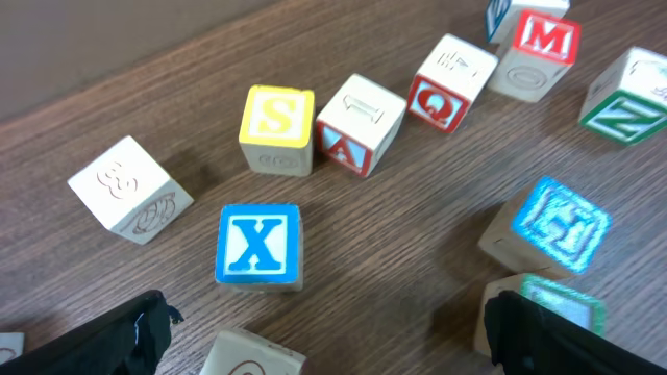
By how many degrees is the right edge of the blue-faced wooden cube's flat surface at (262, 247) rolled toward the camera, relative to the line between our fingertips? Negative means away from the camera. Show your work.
Normal (right, down, forward): x=0.00, y=-0.35, z=-0.94
Line between the fingertips: x=1.00, y=0.01, z=0.00
Result: 0

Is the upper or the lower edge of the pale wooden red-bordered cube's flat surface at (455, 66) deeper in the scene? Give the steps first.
Normal (right, down, forward): x=-0.05, y=-0.35, z=-0.93
Result: Upper

